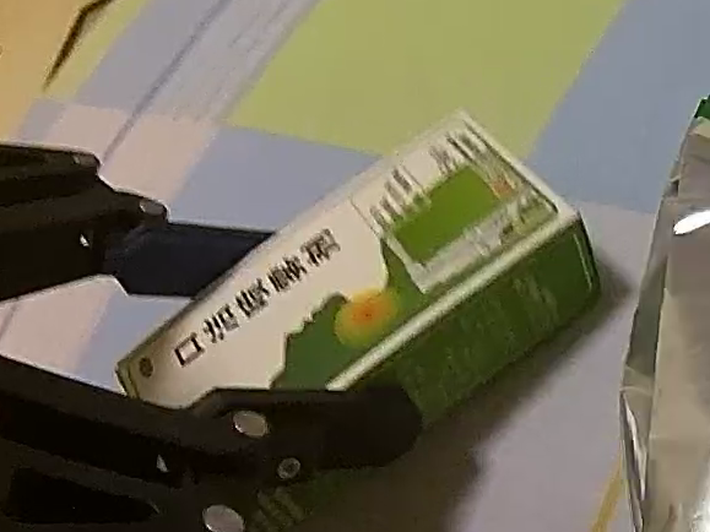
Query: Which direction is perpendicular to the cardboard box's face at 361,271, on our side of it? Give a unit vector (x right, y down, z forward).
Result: [-0.38, -0.58, -0.72]
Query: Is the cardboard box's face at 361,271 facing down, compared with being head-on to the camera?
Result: No.
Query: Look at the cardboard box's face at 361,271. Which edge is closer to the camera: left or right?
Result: Right.
